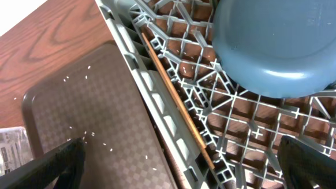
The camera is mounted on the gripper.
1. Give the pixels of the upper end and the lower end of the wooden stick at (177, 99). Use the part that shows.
(141, 33) and (214, 168)
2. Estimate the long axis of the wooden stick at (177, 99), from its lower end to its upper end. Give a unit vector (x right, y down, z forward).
(-0.46, -0.87, 0.20)
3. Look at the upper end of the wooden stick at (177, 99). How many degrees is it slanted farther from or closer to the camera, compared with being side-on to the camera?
10 degrees farther
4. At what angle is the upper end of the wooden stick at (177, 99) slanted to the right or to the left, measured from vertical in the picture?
28 degrees left
